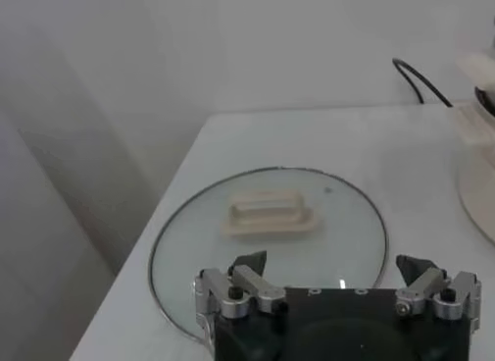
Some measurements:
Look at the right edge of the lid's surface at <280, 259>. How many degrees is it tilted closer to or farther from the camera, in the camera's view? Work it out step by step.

Normal (right, down, forward): x=-0.16, y=-0.78, z=-0.60
Result: Closer to the camera by 8°.

